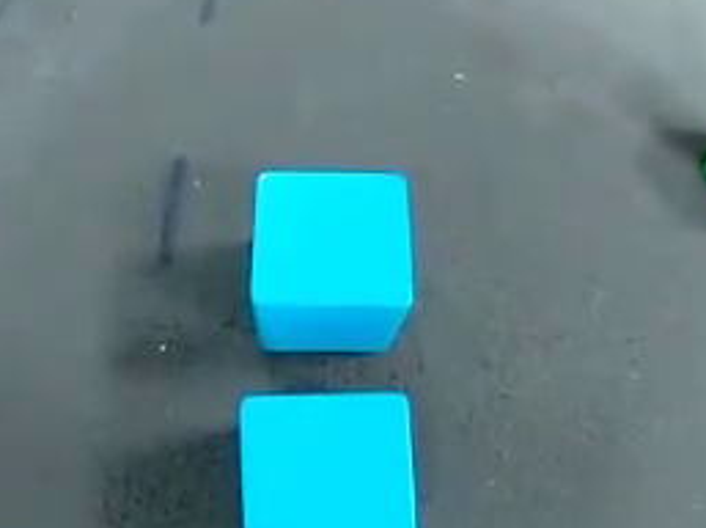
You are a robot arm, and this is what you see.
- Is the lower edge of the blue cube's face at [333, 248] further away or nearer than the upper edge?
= Nearer.
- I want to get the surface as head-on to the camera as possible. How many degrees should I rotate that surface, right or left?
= Turn it left by 4 deg.
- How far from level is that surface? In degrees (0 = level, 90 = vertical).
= 0 deg.
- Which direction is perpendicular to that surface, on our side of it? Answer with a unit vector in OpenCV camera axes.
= x=0.09, y=-0.43, z=-0.90
